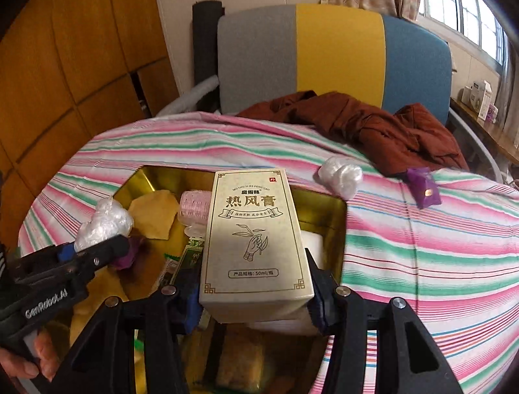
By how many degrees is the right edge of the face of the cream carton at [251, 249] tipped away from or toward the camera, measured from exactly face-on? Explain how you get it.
Normal (right, down, forward): x=-0.05, y=-0.73, z=-0.69
Result: Toward the camera by 5°.
